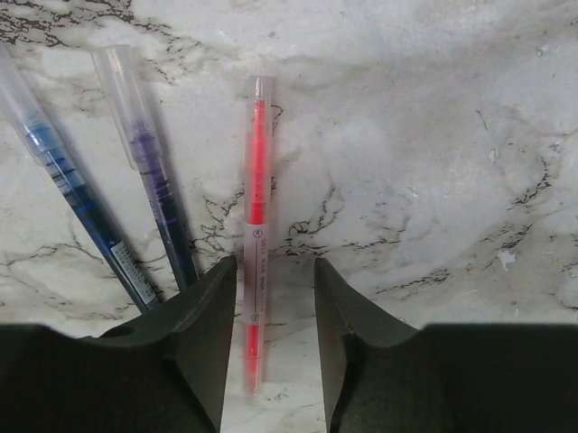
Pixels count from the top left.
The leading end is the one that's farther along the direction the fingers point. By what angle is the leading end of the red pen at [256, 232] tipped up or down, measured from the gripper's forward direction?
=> Up by 62°.
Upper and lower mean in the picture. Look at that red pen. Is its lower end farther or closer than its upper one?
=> Farther.
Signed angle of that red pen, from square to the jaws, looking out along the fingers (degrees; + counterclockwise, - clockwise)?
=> -4
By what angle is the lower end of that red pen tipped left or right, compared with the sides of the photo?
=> Left by 1°.
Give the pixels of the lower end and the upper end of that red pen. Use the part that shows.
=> [252, 392] and [260, 76]
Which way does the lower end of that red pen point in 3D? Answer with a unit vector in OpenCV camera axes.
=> (-0.06, 0.93, 0.36)
